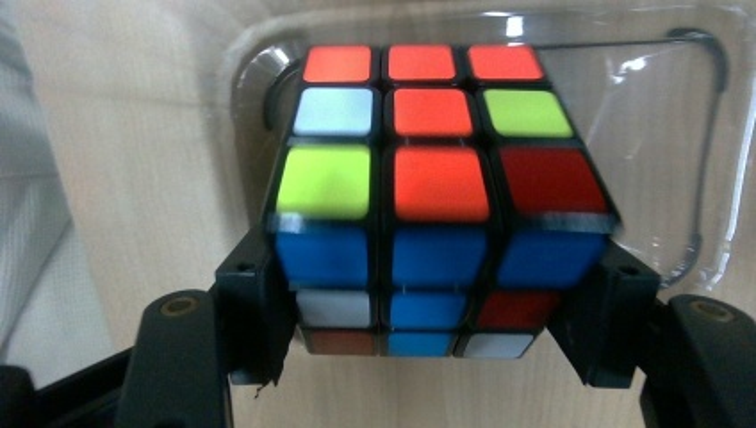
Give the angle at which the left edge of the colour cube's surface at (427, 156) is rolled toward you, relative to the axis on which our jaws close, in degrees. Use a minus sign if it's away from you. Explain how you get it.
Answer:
Normal (right, down, forward): x=-0.01, y=-0.57, z=-0.82
Line between the fingertips: x=1.00, y=0.01, z=0.01
Result: -1
